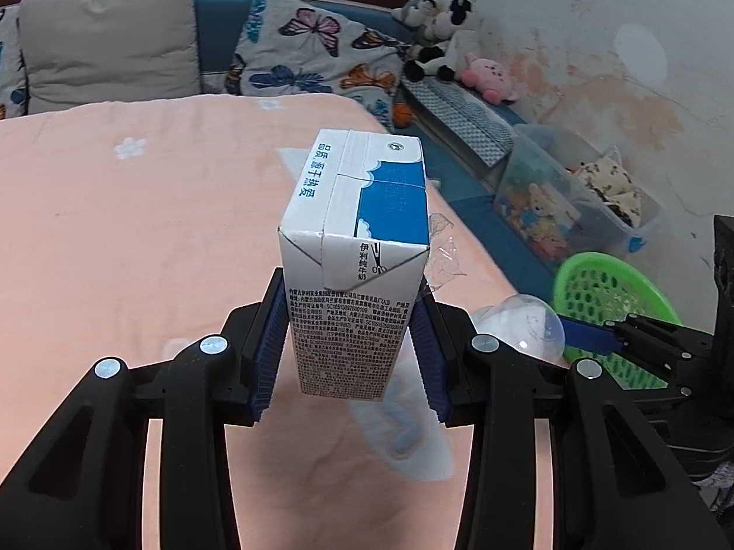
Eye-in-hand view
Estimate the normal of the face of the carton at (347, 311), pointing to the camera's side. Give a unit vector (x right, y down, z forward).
(-0.05, 0.71, -0.70)
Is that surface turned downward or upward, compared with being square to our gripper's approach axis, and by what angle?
16 degrees down
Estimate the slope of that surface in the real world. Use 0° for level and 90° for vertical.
86 degrees
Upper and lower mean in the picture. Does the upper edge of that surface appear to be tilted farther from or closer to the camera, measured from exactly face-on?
Closer
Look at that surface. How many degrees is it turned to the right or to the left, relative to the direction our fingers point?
6 degrees left
